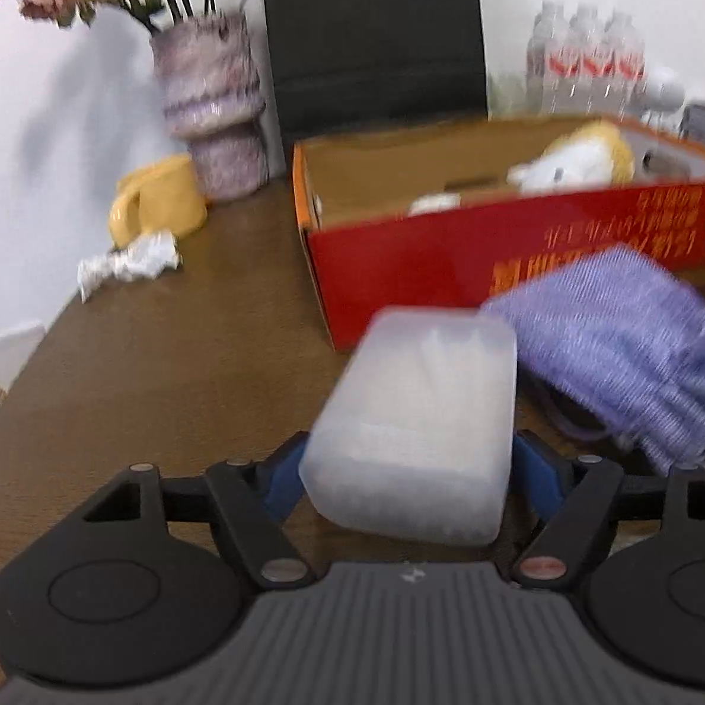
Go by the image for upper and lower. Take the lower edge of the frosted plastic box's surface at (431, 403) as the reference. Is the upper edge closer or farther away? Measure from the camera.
Farther away.
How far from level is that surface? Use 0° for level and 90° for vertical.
3 deg.
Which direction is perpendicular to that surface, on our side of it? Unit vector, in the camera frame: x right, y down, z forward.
x=-0.13, y=-0.79, z=-0.59
